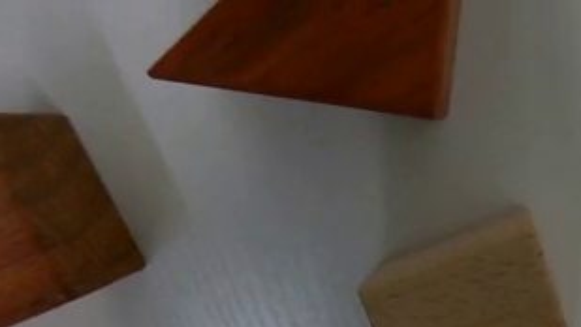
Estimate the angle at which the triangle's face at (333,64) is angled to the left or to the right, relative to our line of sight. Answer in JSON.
{"direction": "left", "degrees": 10}
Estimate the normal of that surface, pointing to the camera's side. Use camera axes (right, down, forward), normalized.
(-0.22, 0.13, -0.97)
